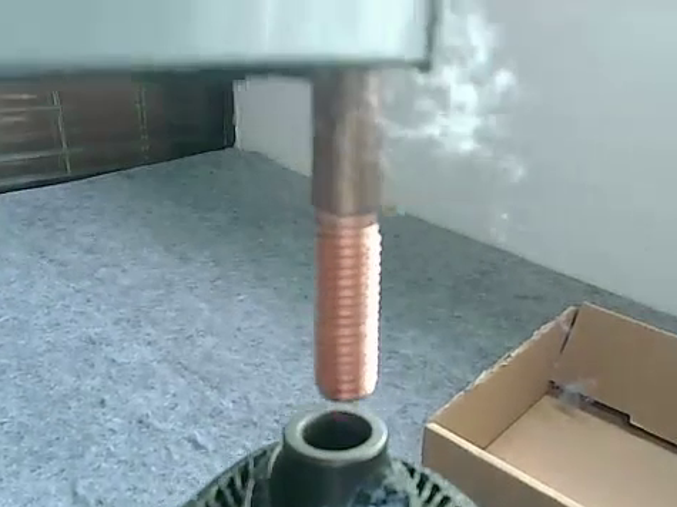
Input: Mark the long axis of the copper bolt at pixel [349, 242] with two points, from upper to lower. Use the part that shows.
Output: [347, 70] and [350, 400]
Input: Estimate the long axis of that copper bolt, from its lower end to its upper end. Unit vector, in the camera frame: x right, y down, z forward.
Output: (-0.01, -0.98, -0.19)
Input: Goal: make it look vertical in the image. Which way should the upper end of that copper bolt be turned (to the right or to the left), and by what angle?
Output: 0°.
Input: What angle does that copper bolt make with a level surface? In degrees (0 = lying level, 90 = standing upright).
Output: 76°.
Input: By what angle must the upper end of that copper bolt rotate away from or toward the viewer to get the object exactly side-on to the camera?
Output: Turn it away from the viewer by 11°.
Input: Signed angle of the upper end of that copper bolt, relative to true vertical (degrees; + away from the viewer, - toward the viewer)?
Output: 14
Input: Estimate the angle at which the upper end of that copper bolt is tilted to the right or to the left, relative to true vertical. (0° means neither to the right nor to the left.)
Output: Left by 2°.
